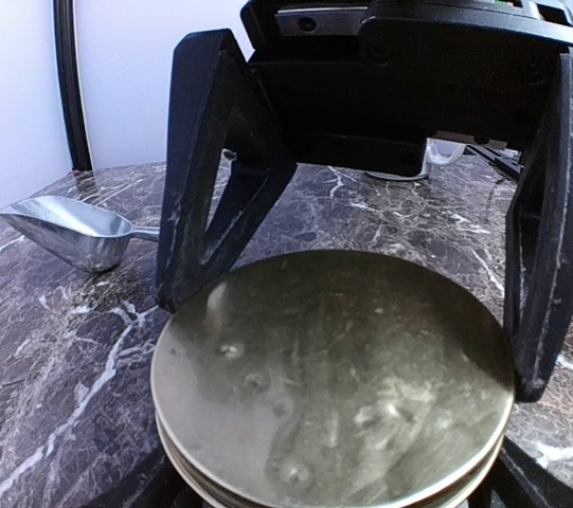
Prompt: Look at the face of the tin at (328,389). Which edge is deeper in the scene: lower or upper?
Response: upper

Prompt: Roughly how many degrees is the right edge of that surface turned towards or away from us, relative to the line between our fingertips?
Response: 1° towards

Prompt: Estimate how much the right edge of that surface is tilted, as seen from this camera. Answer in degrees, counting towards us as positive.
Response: 2

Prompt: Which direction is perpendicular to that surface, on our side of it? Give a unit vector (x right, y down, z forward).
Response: [-0.09, -0.83, -0.55]

